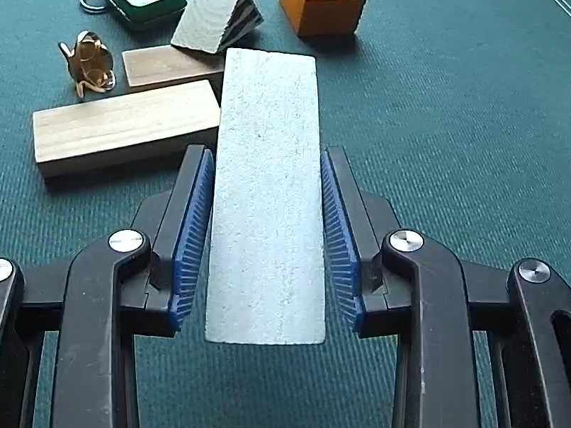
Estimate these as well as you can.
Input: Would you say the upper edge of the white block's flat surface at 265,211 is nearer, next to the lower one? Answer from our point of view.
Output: No
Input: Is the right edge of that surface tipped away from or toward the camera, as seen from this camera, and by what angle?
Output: 7 deg away from the camera
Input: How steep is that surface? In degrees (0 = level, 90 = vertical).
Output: 10 deg
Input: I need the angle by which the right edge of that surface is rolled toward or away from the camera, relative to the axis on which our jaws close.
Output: 6 deg away from the camera
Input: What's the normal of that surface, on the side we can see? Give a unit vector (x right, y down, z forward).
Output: x=0.16, y=-0.29, z=-0.94
